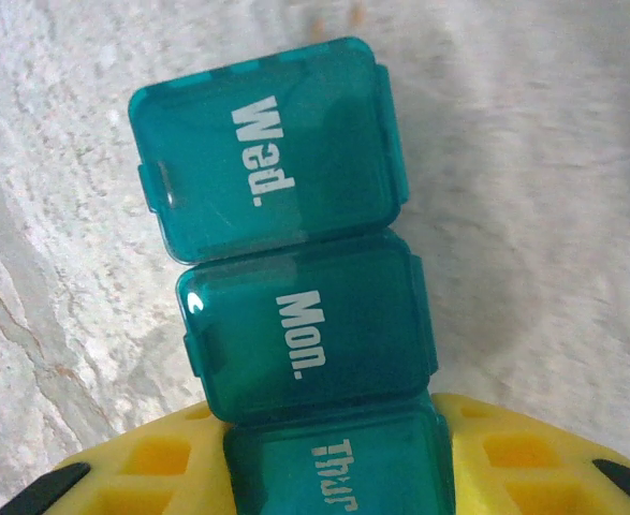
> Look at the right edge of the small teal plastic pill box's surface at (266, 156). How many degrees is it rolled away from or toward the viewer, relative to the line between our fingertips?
toward by 5°
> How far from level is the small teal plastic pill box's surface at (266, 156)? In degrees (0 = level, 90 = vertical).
4°
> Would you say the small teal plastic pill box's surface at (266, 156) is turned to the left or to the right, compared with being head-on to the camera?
left
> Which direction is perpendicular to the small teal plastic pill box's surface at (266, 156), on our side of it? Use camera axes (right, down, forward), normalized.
[-0.13, 0.19, -0.97]
